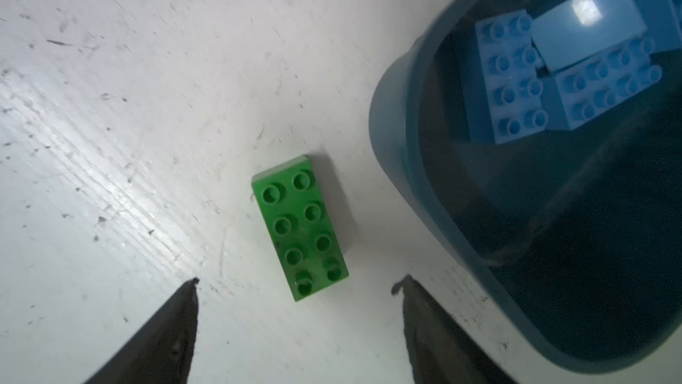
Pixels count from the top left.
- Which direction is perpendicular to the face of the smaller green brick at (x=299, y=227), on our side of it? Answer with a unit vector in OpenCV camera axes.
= [0.27, 0.23, -0.94]
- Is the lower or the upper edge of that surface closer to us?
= Upper.
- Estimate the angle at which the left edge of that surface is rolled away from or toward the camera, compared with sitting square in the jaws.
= 7° toward.
